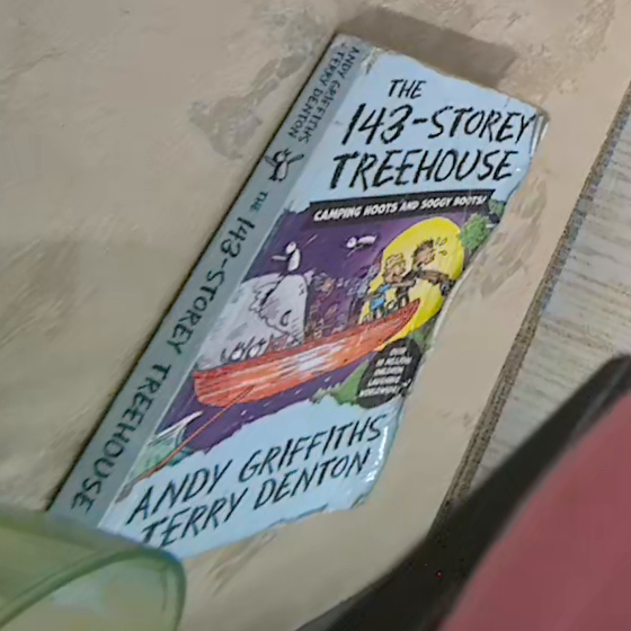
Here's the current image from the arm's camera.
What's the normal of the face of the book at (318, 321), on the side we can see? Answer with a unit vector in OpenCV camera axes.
[0.67, 0.41, -0.62]
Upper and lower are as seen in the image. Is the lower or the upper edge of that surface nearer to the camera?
the upper edge
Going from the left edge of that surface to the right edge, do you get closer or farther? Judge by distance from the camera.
farther
